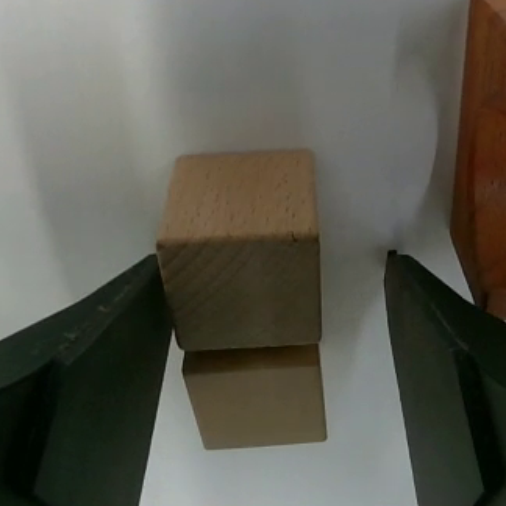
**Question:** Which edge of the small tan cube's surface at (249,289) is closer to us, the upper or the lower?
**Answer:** the upper edge

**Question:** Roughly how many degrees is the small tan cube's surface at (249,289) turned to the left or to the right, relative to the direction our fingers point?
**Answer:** 4° to the right

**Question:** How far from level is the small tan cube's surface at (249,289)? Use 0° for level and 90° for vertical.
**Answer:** 2°

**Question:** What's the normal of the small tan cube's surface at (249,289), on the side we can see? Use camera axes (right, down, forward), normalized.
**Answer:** x=0.00, y=0.66, z=-0.76

